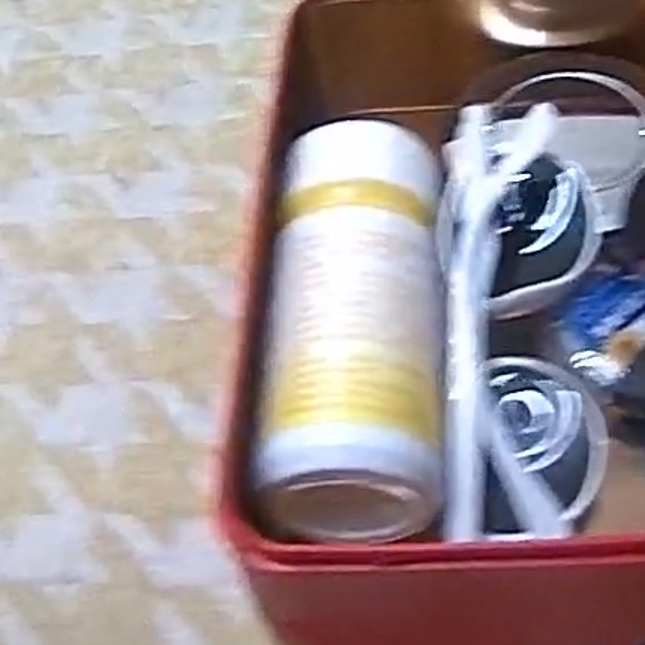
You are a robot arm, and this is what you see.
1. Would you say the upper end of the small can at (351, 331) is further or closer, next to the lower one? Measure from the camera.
further
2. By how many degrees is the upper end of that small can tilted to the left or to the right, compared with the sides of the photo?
right by 4 deg
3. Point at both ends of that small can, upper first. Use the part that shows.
(363, 120) and (337, 542)
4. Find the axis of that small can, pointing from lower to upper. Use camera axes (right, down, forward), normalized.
x=0.06, y=-0.82, z=0.57
